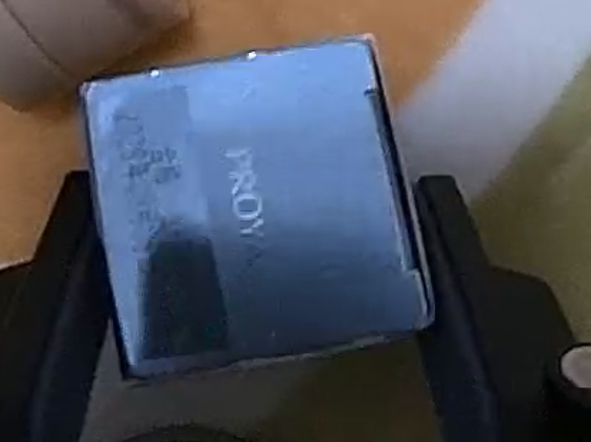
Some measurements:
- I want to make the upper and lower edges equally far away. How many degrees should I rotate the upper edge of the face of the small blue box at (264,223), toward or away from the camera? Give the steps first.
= Normal (right, down, forward): x=0.02, y=-0.08, z=-1.00
Result: Turn it 4 degrees toward the camera.
